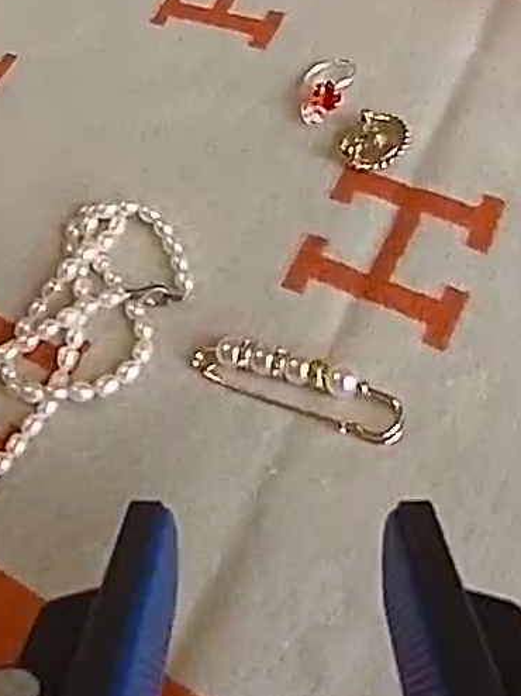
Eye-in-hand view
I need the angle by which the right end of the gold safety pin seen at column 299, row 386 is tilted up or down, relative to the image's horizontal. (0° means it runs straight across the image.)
down by 21 degrees
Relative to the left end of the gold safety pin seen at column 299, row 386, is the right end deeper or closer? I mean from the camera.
closer
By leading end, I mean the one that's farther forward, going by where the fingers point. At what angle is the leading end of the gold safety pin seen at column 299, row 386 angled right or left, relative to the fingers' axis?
left by 67 degrees
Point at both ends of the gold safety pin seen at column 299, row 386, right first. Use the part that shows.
column 405, row 425 and column 194, row 346
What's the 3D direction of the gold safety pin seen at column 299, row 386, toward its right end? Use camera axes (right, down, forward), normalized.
x=0.89, y=0.33, z=-0.32
